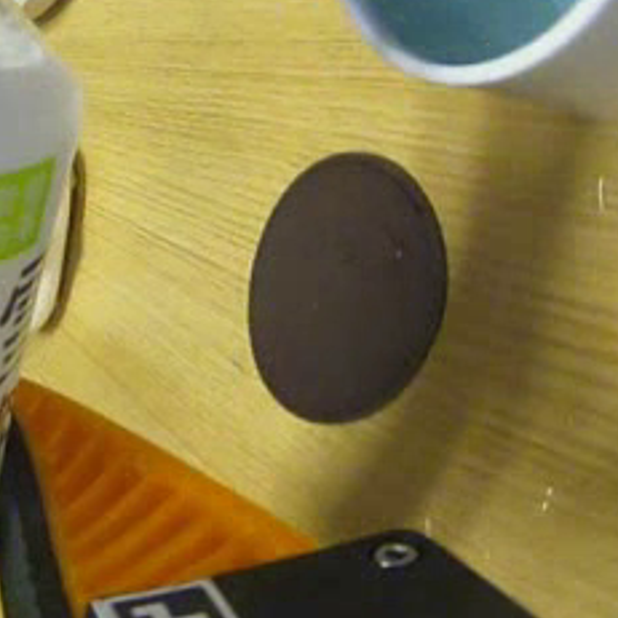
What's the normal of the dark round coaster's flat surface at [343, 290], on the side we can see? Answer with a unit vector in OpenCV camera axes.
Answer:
(-0.77, -0.02, -0.64)
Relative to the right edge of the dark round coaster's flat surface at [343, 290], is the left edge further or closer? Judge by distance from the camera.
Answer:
Further
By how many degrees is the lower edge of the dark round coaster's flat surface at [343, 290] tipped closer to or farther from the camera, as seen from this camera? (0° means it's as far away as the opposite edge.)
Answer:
2 deg closer to the camera
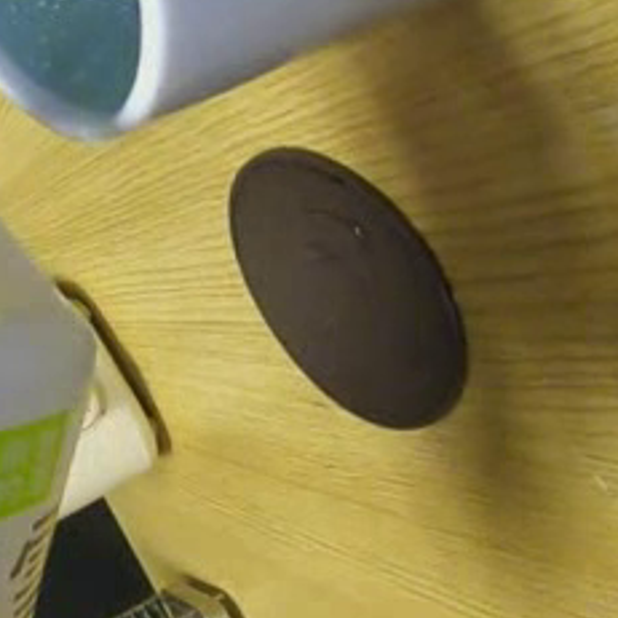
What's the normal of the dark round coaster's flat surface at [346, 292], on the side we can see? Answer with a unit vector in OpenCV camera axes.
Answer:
(-0.75, 0.44, -0.50)
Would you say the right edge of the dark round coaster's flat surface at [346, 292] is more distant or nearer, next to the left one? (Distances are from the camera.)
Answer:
Nearer
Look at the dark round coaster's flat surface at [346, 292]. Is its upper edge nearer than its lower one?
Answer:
Yes
